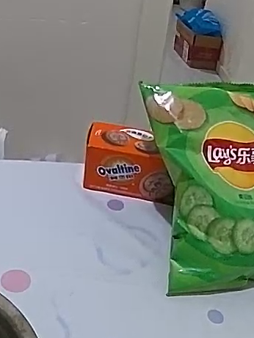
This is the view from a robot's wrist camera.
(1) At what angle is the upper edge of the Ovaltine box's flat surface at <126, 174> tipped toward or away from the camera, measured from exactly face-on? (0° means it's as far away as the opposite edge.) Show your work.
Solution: Normal (right, down, forward): (-0.10, 0.59, -0.80)
Result: 37° toward.
